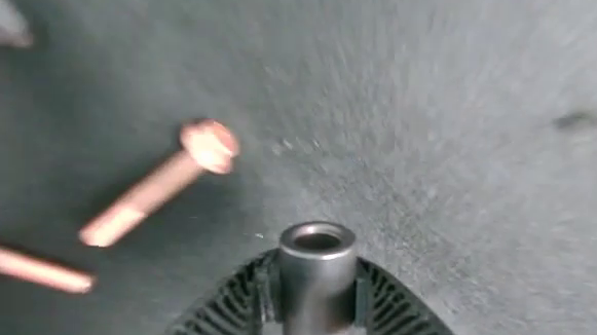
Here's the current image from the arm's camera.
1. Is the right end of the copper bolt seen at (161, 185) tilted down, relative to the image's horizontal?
No.
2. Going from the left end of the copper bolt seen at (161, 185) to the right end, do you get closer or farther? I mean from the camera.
Closer.
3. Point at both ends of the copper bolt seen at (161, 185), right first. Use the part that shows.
(230, 131) and (86, 244)
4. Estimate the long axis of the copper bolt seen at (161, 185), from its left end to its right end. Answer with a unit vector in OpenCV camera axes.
x=0.77, y=-0.55, z=-0.32
